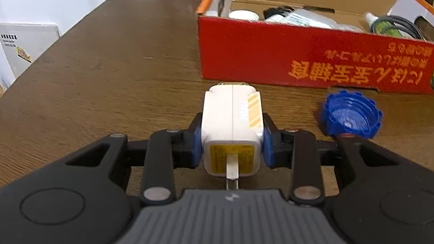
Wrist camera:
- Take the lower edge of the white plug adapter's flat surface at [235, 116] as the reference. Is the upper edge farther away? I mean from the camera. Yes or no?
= yes
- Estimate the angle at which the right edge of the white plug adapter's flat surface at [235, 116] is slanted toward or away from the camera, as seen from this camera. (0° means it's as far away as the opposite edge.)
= toward the camera by 2°
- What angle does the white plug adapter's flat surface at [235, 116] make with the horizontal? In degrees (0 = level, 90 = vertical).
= 3°
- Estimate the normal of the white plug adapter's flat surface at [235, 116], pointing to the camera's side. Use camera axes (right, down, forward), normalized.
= (-0.07, -0.67, -0.74)
